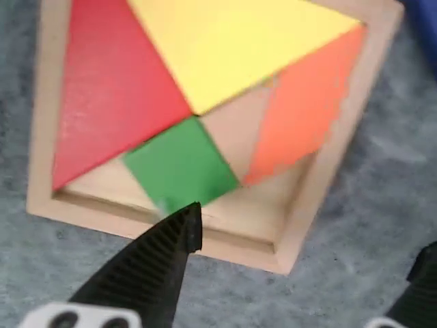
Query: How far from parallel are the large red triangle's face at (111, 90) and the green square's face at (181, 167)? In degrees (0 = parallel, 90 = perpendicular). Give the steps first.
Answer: Normal (right, down, forward): [-0.02, 0.30, -0.95]
Other normal: [0.03, 0.37, -0.93]
Result: 5°.
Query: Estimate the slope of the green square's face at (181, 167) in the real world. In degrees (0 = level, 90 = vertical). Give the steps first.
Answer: Normal (right, down, forward): [0.03, 0.37, -0.93]
Up: [0.06, 0.35, -0.94]
Result: 2°.
